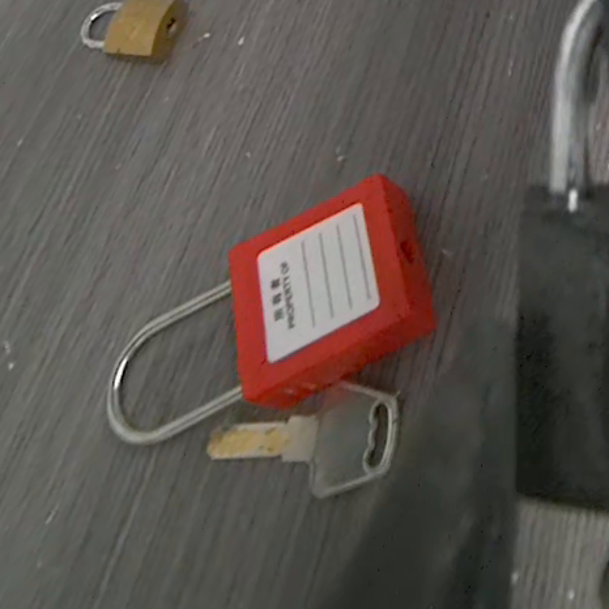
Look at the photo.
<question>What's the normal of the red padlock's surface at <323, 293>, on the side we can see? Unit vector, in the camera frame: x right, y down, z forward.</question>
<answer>[-0.48, -0.21, -0.85]</answer>
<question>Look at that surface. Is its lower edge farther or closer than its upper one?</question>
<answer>closer</answer>
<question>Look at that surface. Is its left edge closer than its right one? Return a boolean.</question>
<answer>false</answer>
